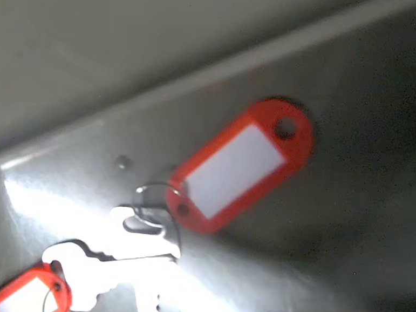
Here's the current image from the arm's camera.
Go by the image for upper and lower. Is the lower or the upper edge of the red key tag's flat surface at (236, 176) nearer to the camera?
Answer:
upper
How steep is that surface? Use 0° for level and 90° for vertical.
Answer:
1°
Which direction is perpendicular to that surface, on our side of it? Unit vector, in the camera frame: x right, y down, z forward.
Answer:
[-0.06, 0.21, -0.98]
